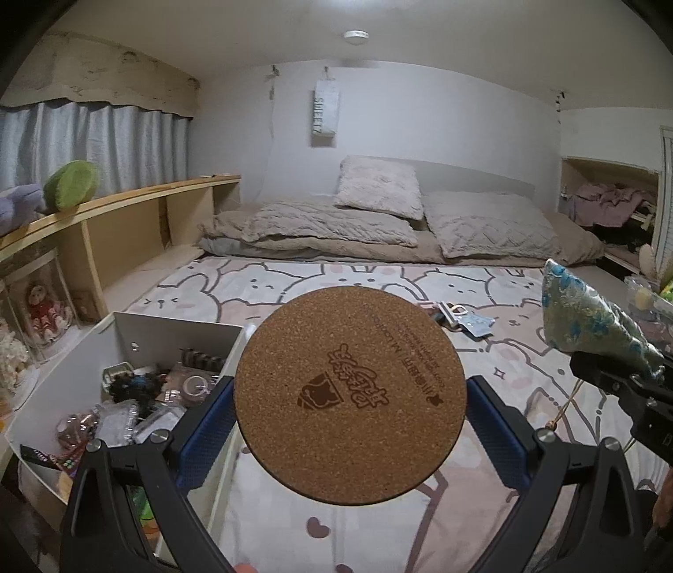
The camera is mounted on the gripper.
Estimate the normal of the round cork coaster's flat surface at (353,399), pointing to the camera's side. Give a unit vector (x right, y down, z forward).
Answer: x=-0.01, y=-0.66, z=-0.75
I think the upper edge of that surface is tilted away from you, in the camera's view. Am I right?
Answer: yes
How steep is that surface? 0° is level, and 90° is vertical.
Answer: 25 degrees
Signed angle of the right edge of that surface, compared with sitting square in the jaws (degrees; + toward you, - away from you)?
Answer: -1
